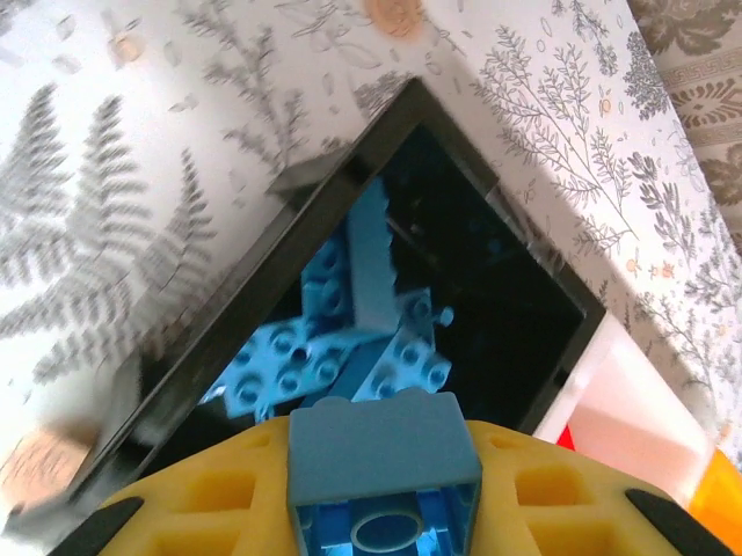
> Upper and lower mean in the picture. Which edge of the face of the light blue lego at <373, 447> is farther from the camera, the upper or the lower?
The upper edge
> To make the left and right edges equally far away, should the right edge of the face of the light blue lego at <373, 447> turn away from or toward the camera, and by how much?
Turn it away from the camera by 5 deg
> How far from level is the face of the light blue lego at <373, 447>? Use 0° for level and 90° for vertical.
70 deg
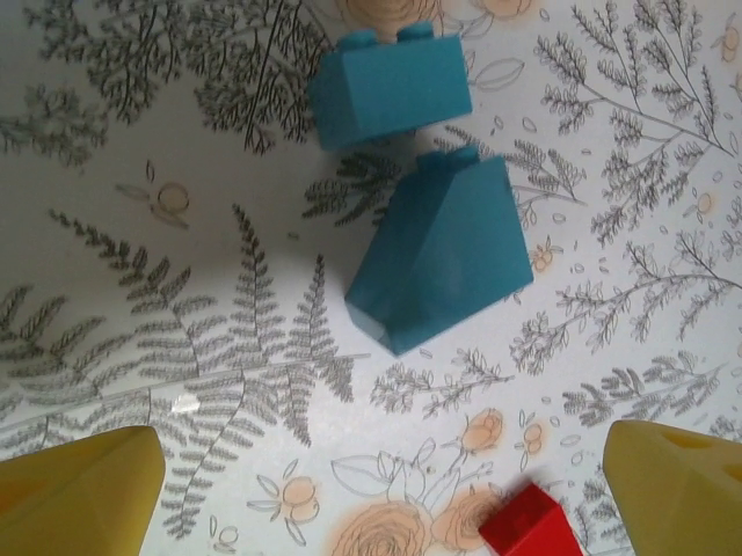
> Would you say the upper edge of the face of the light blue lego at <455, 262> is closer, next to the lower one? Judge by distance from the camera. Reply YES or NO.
YES
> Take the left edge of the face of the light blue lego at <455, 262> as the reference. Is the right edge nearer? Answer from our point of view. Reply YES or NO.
NO
